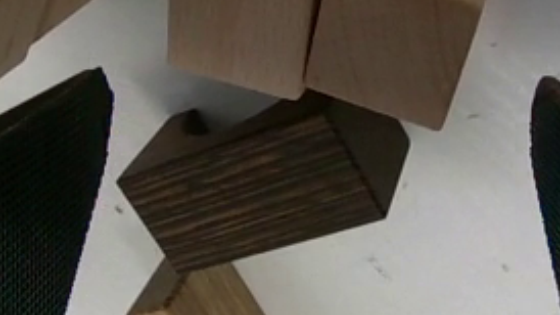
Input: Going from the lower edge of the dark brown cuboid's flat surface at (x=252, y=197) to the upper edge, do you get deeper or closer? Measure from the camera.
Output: closer
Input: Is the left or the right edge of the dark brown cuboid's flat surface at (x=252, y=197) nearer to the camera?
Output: right
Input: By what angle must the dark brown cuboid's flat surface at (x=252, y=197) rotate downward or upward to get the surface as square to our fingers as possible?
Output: turn it down by 26°
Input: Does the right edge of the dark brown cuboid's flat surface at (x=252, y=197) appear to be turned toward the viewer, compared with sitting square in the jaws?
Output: yes
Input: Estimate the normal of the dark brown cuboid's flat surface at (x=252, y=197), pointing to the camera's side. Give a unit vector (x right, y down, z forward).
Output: (-0.30, 0.56, -0.77)
